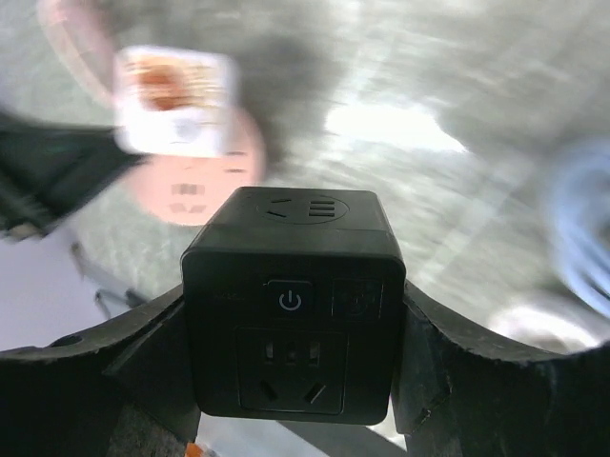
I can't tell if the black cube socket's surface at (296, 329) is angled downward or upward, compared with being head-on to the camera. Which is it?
Downward

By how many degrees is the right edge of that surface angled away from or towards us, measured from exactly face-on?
Towards us by 7°

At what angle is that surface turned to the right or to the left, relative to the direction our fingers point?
To the left by 4°

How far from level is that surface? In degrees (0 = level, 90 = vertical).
34°

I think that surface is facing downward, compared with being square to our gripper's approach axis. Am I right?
No

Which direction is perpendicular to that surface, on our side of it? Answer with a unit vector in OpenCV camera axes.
x=-0.09, y=0.31, z=-0.95

